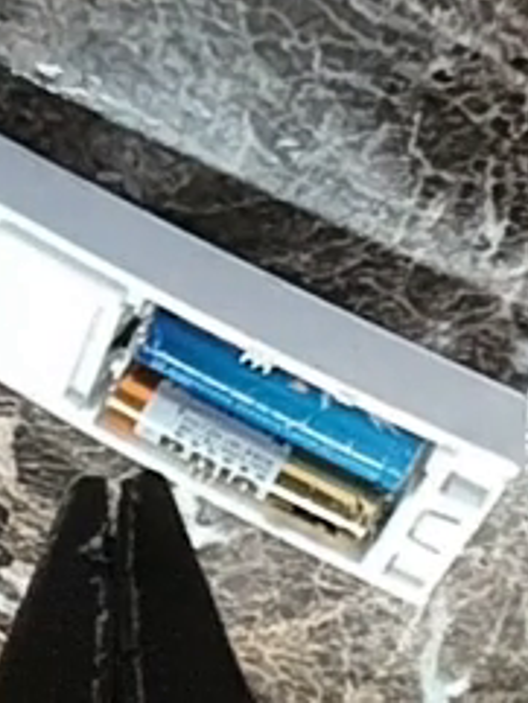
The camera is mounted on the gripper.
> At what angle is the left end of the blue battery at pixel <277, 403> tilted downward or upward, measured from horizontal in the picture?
27 degrees up.
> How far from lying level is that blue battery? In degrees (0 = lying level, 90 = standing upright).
0 degrees.
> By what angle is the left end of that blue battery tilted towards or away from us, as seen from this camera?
2 degrees away.
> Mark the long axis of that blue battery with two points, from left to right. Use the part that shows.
<143, 331> and <413, 471>
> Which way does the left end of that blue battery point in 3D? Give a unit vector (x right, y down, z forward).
(-0.88, -0.47, 0.06)
